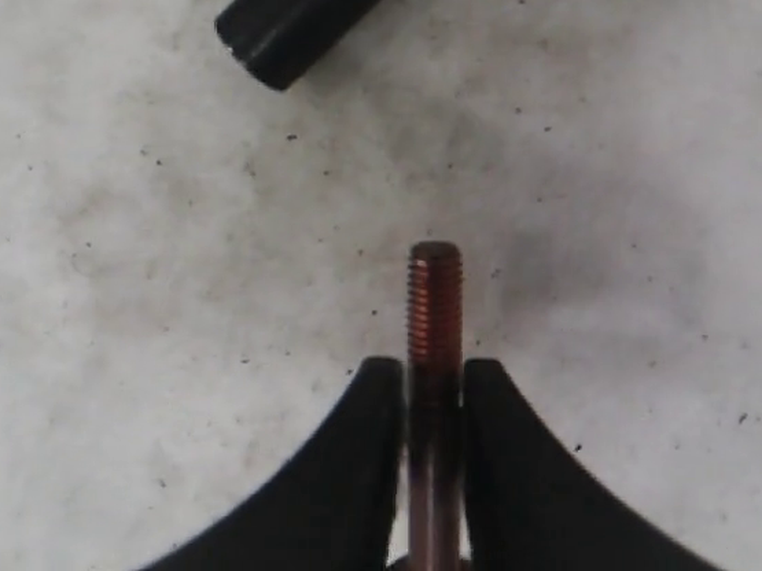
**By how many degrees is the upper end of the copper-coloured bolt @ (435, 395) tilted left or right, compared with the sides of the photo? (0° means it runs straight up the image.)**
0°.

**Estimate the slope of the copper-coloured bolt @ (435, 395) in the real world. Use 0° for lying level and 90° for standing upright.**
8°.

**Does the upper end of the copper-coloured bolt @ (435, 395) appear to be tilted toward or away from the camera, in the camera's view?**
Toward the camera.

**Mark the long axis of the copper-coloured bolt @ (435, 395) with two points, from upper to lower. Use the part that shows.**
(435, 242) and (434, 570)

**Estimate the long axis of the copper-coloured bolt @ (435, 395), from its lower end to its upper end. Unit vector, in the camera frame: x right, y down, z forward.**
[-0.01, -0.98, -0.18]

